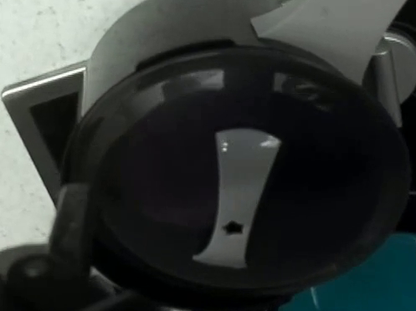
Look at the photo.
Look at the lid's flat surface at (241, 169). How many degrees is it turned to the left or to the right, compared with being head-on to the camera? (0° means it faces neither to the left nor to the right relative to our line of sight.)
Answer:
Right by 8 deg
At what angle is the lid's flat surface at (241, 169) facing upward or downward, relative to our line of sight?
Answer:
Down by 33 deg
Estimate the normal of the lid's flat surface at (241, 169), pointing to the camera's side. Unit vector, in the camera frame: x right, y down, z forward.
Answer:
[0.07, 0.52, -0.85]
